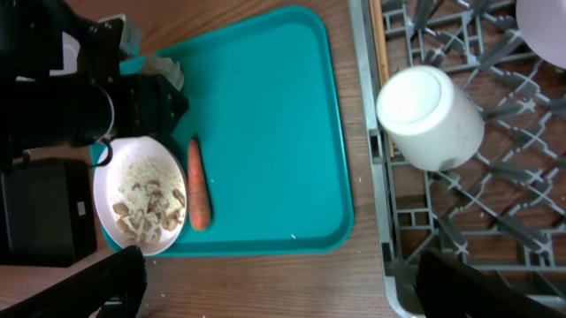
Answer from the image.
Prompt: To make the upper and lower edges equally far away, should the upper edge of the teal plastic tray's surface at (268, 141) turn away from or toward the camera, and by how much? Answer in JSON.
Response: {"turn": "none", "degrees": 0}

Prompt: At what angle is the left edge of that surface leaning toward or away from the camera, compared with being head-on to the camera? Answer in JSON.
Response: {"direction": "away", "degrees": 22}

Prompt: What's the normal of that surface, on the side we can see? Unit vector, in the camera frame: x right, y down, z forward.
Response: [-0.33, 0.05, -0.94]

